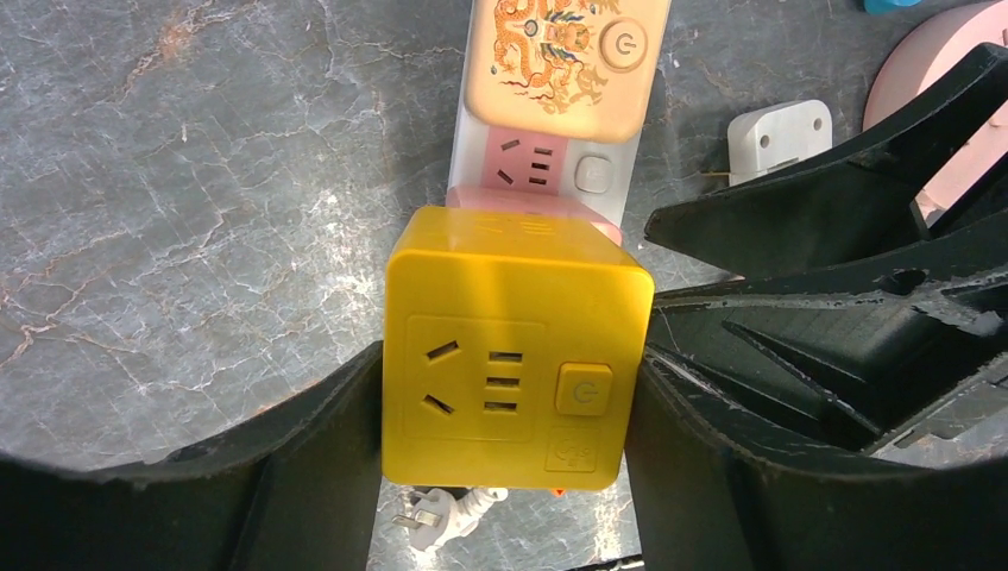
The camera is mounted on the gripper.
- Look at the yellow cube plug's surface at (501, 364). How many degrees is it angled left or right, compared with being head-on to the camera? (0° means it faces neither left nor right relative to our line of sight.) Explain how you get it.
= Normal (right, down, forward): [0.07, 0.29, -0.96]
Result: 4° right
